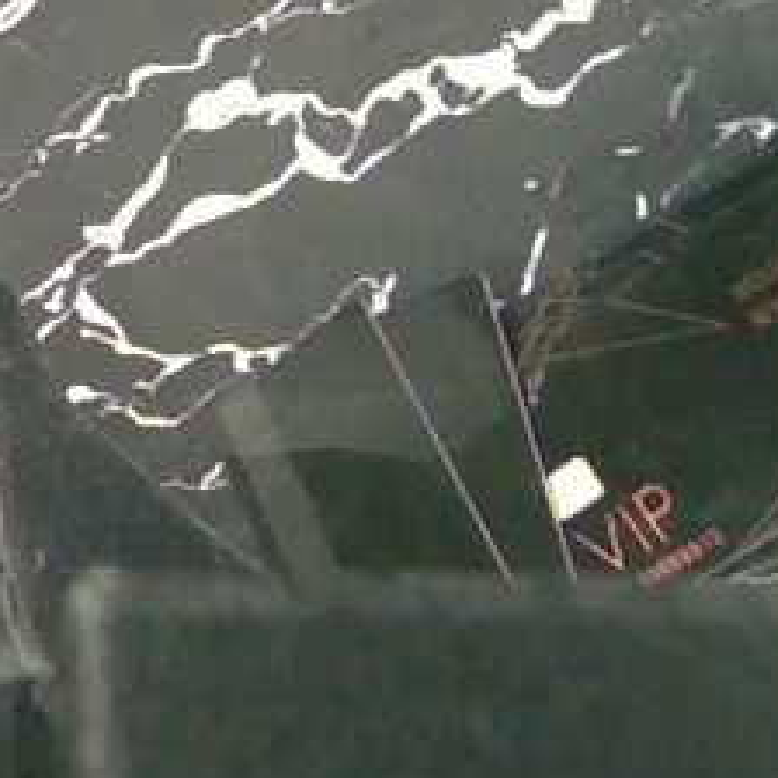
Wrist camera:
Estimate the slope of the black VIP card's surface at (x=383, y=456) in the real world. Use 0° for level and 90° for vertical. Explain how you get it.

Normal (right, down, forward): [-0.48, -0.19, -0.85]
Up: [-0.45, -0.17, -0.87]
Result: 2°

